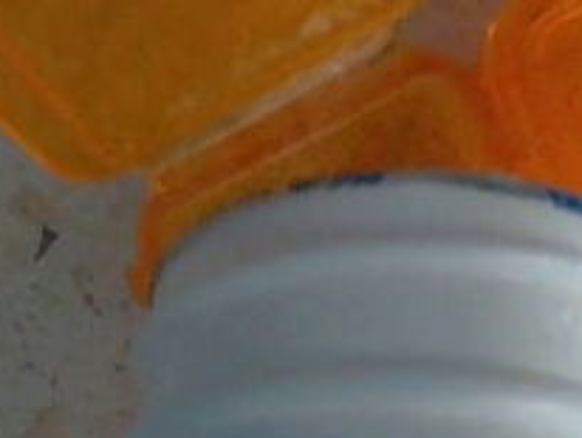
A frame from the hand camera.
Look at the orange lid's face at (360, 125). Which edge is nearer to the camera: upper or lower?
The lower edge
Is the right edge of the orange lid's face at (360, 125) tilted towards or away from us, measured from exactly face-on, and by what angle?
0°
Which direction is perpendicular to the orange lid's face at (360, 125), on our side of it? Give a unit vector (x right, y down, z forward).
(-0.05, -0.11, -0.99)
